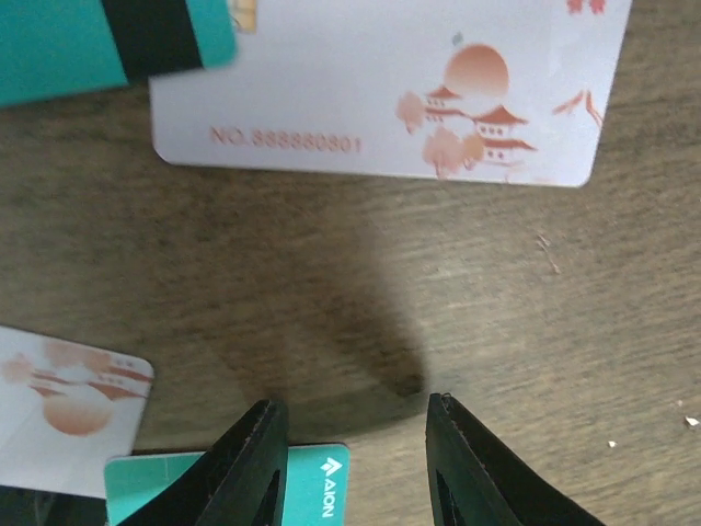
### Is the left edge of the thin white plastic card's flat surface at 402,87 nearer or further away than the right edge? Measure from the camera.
Nearer.

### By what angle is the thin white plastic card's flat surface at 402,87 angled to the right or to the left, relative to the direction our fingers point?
Right by 10°.

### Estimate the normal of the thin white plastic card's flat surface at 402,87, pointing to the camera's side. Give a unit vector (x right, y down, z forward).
x=0.17, y=0.31, z=-0.93

